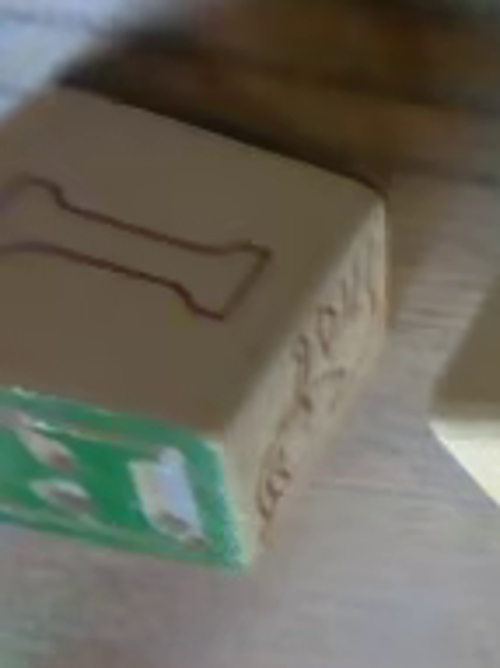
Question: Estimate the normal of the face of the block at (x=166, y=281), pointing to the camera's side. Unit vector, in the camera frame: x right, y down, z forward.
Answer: x=-0.11, y=-0.61, z=-0.79

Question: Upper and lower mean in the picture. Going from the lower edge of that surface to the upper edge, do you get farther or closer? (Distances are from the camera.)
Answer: Farther

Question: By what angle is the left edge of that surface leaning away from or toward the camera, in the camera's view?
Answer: Away from the camera by 10°

